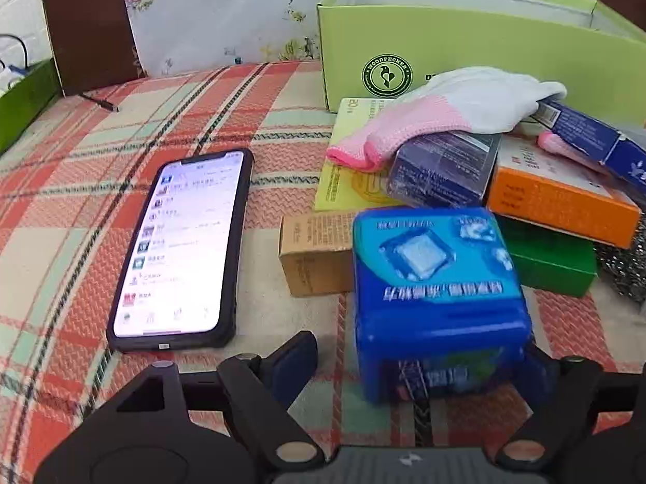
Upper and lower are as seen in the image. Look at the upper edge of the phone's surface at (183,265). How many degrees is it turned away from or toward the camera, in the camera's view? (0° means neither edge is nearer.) 42 degrees away from the camera
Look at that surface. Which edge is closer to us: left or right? The right edge
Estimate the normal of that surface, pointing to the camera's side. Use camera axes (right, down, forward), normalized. [-0.12, -0.66, -0.74]
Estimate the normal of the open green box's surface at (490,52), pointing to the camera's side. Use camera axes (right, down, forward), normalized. [-0.12, 0.77, -0.63]
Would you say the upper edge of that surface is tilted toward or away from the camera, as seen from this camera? Toward the camera
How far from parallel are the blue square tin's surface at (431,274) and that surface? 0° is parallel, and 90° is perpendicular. 89 degrees
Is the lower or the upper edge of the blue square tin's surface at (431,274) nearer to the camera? The lower edge
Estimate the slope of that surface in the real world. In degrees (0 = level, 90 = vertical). 3 degrees
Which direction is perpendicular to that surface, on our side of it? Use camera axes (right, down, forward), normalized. [-0.11, -0.63, -0.77]
